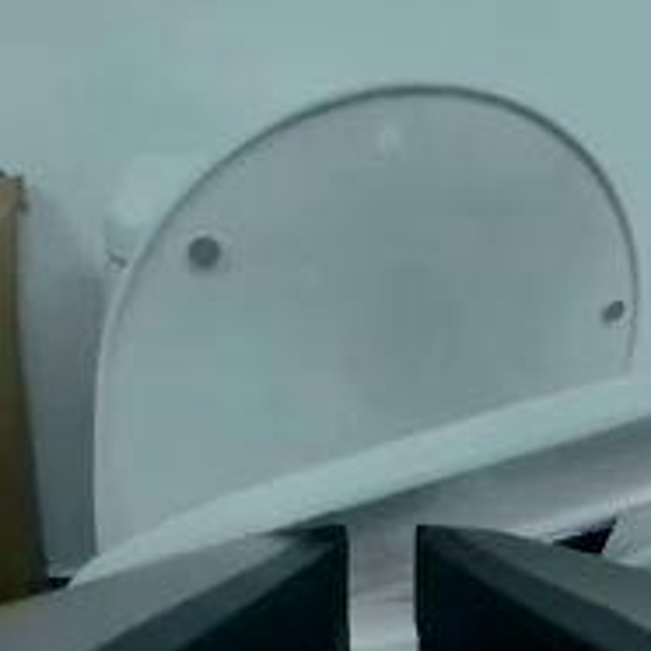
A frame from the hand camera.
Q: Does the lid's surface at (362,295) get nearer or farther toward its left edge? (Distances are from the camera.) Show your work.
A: Normal (right, down, forward): x=0.24, y=0.44, z=-0.87
Result: nearer
